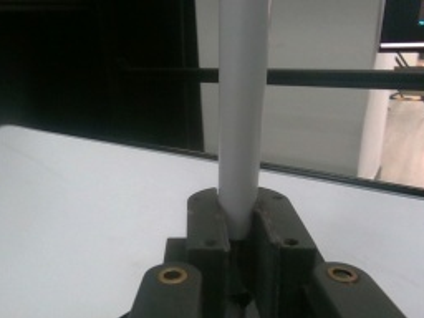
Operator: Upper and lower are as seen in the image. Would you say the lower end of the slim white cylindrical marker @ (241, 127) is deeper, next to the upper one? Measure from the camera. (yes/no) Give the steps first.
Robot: Ends: lower (237, 239); upper (245, 0)
Axis, upper to lower (right, down, forward): x=0.01, y=0.93, z=0.38
Result: yes
